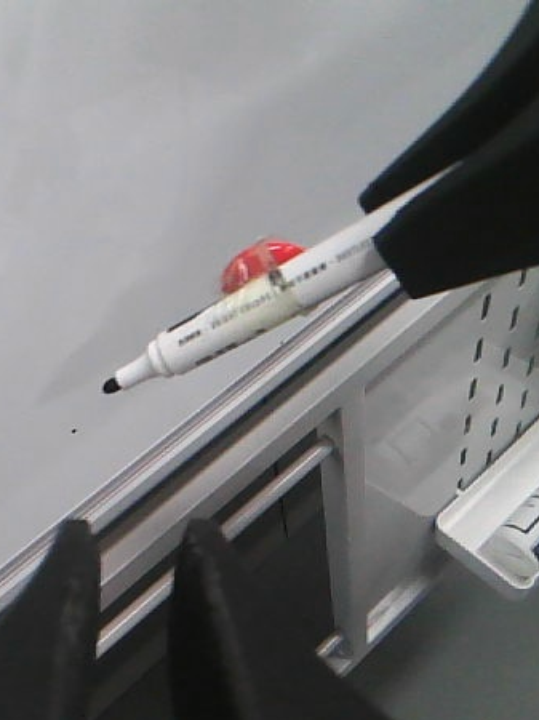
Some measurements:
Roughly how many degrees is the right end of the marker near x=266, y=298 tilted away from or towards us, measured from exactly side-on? 15° towards.
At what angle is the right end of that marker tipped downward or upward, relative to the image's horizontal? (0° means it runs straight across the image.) 31° up.
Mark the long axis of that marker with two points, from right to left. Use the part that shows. x=443, y=191 and x=106, y=396
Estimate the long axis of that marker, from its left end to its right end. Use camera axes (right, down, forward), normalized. (0.83, -0.48, -0.29)
